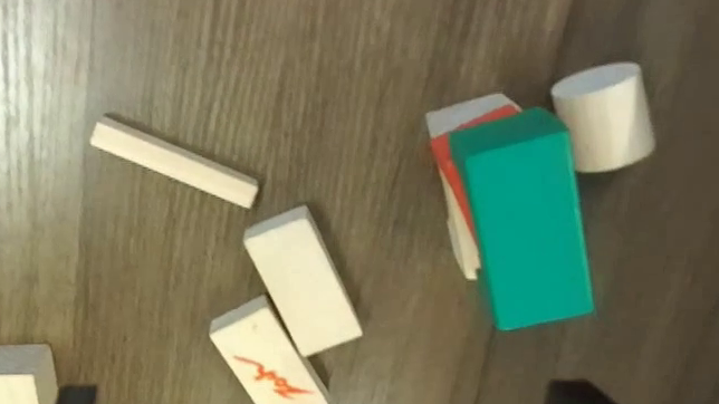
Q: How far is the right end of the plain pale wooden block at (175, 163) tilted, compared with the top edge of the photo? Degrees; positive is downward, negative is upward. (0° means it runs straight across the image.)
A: 23
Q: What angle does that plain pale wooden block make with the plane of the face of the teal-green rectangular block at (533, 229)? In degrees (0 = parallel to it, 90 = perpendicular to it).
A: 1 degree.
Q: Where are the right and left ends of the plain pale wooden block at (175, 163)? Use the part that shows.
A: (254, 197) and (94, 128)
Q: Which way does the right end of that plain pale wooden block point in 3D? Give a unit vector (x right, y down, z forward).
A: x=0.89, y=0.40, z=0.23
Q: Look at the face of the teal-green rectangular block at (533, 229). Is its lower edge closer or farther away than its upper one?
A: Farther away.
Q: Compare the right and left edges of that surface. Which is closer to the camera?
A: The left edge.
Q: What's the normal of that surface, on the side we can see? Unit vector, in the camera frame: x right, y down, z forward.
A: x=0.08, y=0.31, z=-0.95
